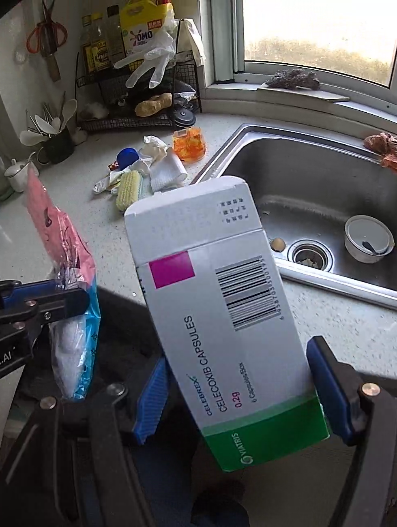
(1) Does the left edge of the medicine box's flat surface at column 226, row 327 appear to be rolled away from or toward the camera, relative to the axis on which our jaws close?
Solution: toward
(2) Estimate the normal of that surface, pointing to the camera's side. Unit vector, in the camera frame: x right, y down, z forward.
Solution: (-0.03, -0.12, -0.99)
